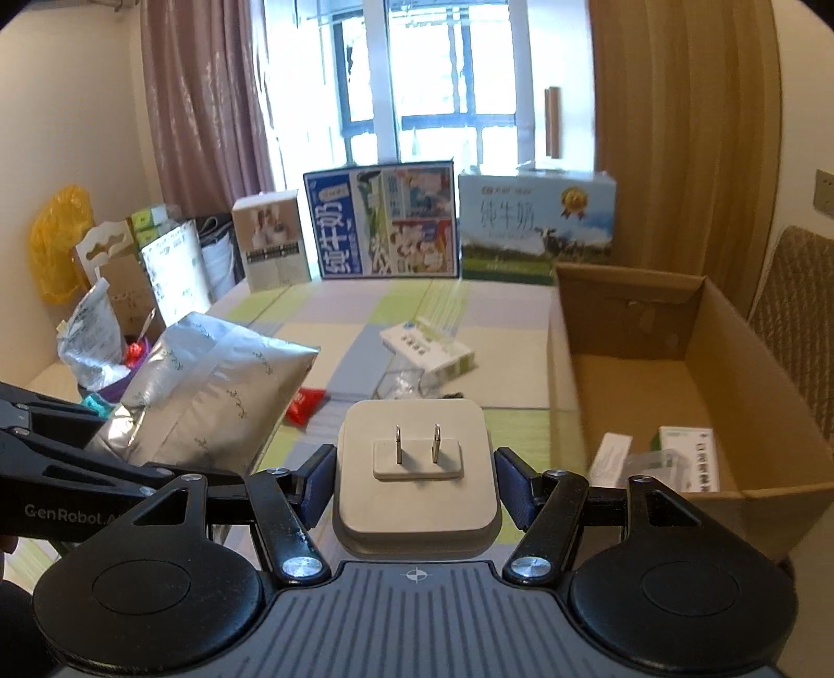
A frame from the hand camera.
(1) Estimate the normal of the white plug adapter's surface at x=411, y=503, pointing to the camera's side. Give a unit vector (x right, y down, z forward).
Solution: x=0.01, y=-0.74, z=-0.68
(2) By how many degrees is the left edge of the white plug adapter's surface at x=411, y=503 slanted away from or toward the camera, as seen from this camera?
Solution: 0 degrees.
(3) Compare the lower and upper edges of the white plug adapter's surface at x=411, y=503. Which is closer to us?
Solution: Lower.
